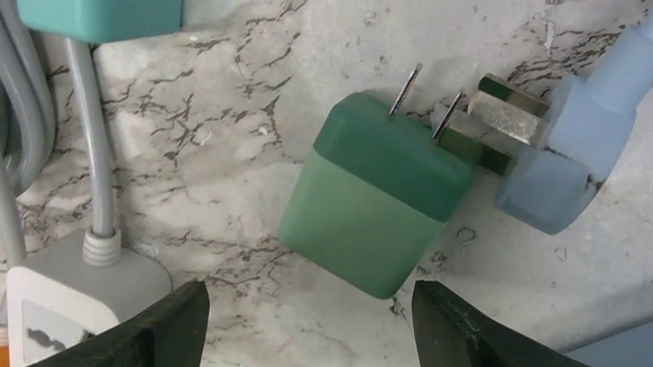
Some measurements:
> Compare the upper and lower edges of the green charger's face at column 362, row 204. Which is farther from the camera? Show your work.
Normal (right, down, forward): x=-0.27, y=0.32, z=-0.91
Result: lower
